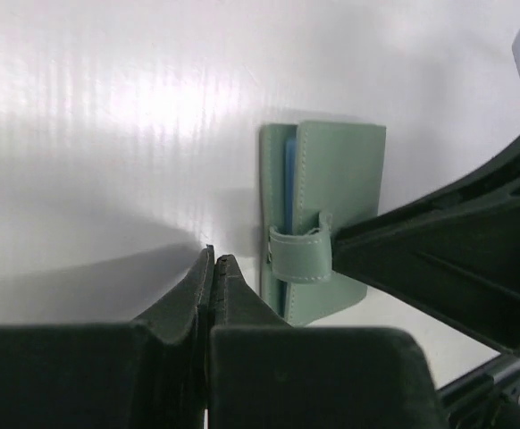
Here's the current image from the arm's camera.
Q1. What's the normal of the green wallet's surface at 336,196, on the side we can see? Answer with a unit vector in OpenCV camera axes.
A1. [0.68, 0.20, -0.71]

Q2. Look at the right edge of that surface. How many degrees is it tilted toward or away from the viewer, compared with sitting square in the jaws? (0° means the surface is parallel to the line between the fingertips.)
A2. 39° away

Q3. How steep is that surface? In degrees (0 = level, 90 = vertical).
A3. 6°

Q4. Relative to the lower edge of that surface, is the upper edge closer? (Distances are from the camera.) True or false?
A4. true

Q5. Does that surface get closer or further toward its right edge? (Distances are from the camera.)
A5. further

